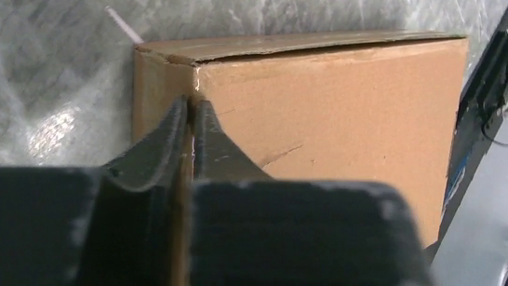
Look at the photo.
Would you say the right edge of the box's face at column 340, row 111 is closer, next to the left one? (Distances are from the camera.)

No.

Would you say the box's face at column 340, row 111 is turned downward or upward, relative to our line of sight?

Down.

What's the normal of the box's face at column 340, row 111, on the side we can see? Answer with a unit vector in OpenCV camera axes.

x=0.65, y=0.32, z=-0.70

